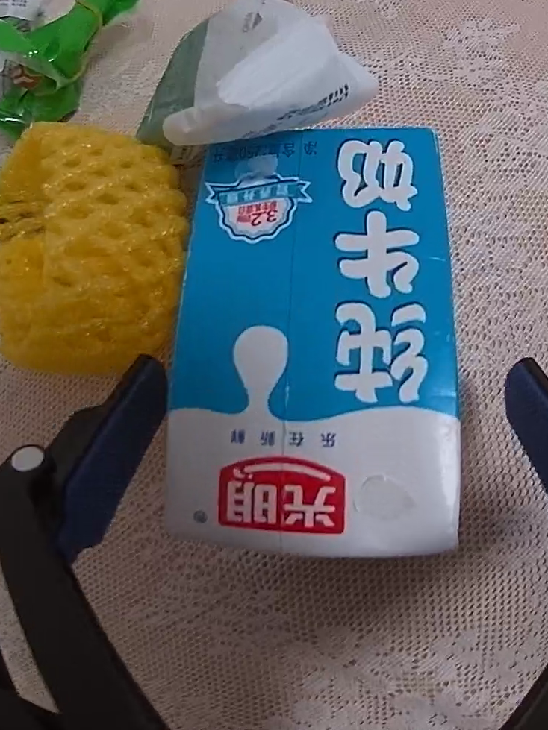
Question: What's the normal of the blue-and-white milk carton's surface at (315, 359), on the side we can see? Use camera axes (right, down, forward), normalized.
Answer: [-0.19, -0.18, -0.97]

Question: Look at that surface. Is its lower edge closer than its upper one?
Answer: Yes.

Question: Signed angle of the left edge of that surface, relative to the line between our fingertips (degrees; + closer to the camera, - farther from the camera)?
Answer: -4

